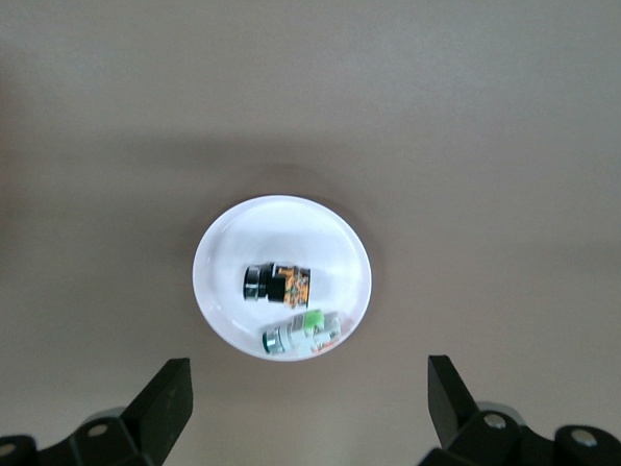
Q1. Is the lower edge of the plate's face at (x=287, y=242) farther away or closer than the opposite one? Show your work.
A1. Normal (right, down, forward): [-0.05, 0.30, -0.95]
Result: Farther away

